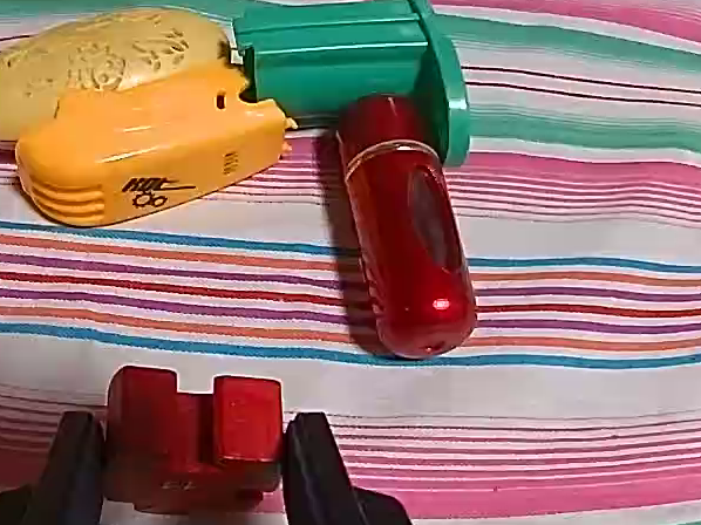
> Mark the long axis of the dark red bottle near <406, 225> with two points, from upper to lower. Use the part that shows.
<378, 94> and <430, 356>
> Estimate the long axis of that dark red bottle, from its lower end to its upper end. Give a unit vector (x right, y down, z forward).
x=-0.13, y=-0.88, z=0.46
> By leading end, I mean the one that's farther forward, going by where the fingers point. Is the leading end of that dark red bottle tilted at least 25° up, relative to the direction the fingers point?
yes
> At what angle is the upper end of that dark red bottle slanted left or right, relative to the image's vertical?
11° left
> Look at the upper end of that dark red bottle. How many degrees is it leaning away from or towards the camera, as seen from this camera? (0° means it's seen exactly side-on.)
30° away
